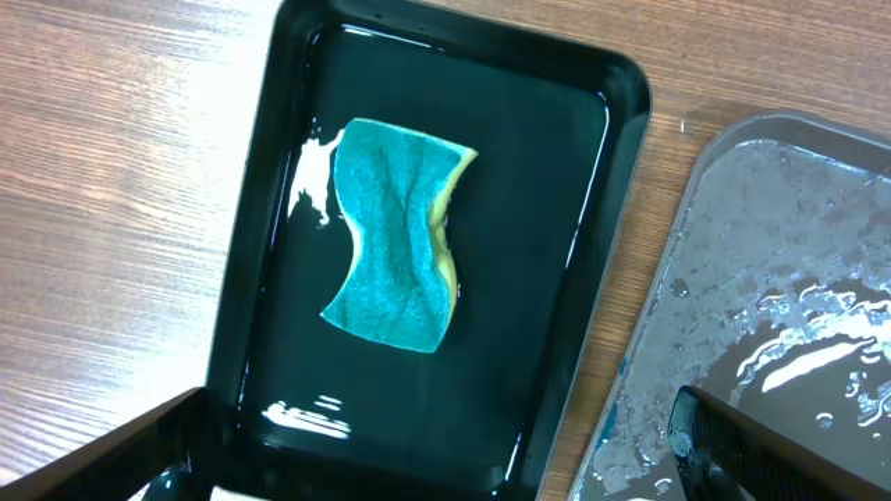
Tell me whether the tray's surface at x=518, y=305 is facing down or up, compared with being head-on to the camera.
down
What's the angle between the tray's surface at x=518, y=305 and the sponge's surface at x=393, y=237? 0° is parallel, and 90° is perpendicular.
1 degree
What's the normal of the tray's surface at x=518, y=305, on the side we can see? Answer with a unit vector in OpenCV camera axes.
x=-0.01, y=0.12, z=-0.99
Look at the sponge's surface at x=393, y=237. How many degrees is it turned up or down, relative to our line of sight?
6 degrees down
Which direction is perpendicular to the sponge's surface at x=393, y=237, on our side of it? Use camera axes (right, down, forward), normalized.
x=-0.03, y=0.13, z=-0.99
